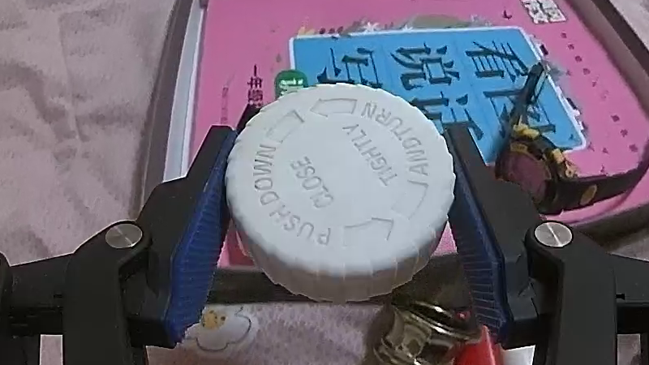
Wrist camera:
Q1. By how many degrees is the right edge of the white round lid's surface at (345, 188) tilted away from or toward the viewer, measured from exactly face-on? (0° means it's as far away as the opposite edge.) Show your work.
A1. Normal (right, down, forward): x=0.00, y=-0.47, z=-0.88
Result: away from the viewer by 2°

